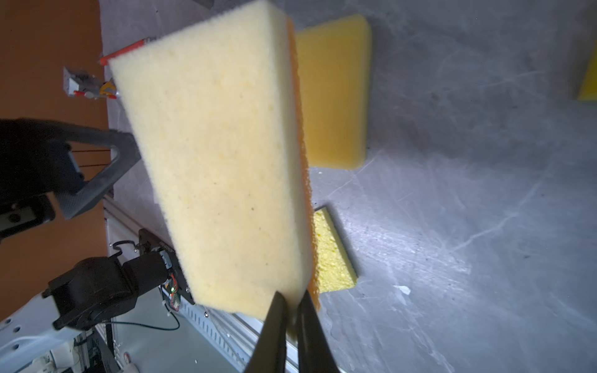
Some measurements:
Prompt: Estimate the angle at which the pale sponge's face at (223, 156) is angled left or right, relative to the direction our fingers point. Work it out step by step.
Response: Normal (right, down, forward): x=-0.33, y=0.38, z=-0.87
Fingers: x=-0.04, y=-0.47, z=0.88
Result: left by 22 degrees

